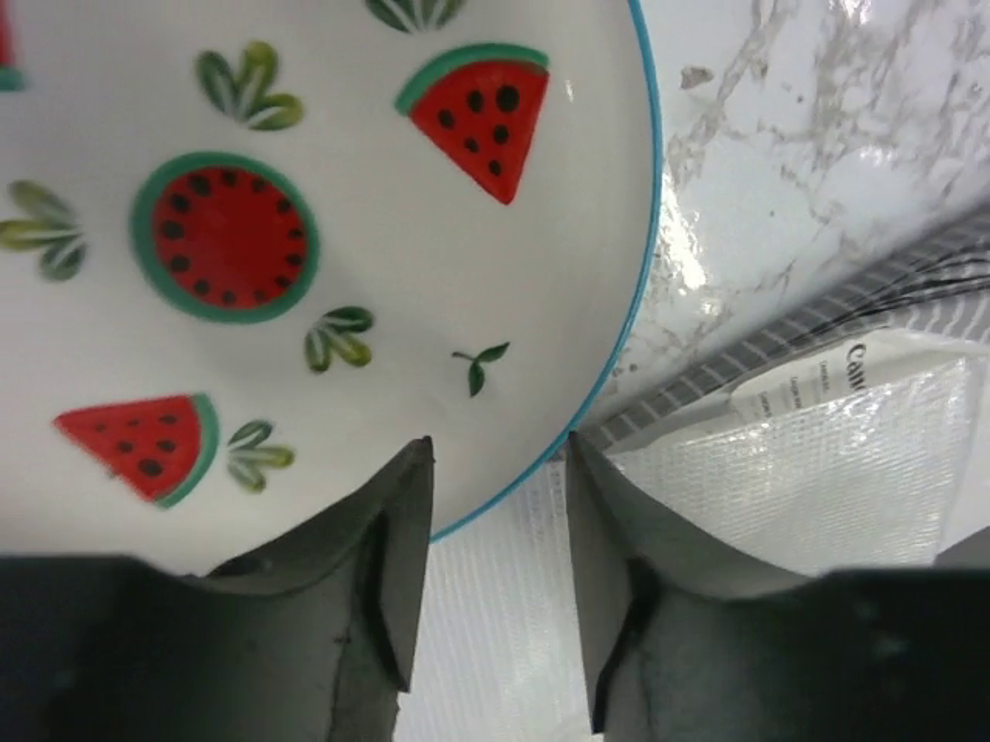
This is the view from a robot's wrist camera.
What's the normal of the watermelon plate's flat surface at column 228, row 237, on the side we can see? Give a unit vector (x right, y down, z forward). (0.18, 0.43, -0.89)
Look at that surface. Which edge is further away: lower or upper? Lower.
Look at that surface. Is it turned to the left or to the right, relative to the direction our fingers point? Right.
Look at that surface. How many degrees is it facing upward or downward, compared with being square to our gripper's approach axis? 24° up.
